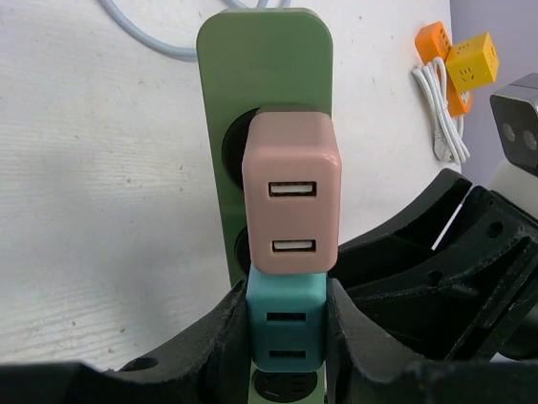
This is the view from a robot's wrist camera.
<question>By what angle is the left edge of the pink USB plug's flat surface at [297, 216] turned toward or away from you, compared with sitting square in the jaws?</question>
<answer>2° away from me</answer>
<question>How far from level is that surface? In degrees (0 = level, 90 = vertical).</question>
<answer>54°</answer>
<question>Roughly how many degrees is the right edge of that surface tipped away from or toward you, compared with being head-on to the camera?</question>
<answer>3° toward me</answer>
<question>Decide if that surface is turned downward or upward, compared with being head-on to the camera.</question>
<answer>Downward</answer>
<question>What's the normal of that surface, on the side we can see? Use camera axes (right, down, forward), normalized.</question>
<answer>x=-0.12, y=0.44, z=-0.89</answer>
